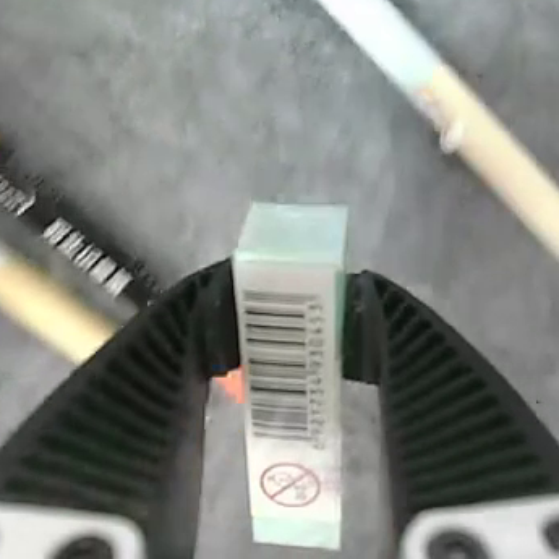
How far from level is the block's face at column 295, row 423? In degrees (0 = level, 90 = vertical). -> 16 degrees
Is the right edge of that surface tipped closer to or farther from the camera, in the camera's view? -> closer
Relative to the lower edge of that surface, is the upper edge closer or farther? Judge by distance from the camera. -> closer
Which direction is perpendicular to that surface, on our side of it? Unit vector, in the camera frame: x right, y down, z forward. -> x=-0.16, y=0.57, z=-0.80
